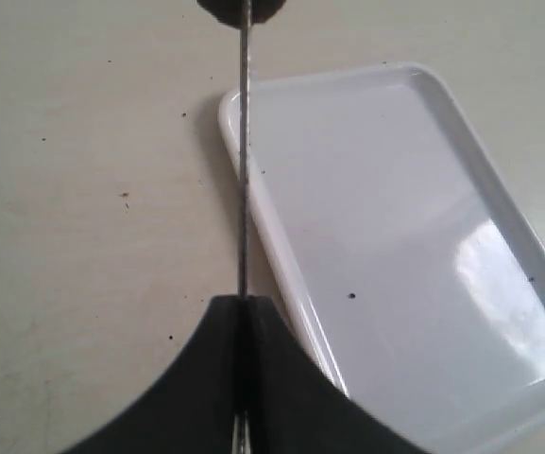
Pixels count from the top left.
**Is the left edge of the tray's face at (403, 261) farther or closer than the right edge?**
Closer

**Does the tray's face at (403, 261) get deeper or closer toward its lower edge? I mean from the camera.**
Closer

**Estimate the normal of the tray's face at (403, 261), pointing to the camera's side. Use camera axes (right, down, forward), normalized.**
[0.28, -0.39, -0.87]

